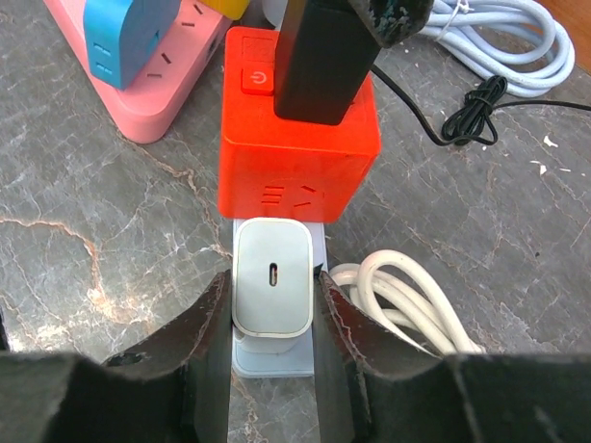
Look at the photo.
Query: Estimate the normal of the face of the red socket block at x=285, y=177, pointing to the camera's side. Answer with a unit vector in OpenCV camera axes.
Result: x=0.07, y=0.86, z=-0.51
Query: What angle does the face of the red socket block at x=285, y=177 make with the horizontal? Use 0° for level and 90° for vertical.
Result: 82 degrees
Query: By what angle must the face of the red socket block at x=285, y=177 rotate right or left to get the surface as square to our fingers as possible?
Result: turn it 3 degrees left
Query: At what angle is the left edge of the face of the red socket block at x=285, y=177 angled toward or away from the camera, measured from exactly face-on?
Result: 6 degrees toward
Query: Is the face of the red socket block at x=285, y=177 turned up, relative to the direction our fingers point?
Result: no
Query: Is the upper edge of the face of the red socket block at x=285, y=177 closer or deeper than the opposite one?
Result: closer
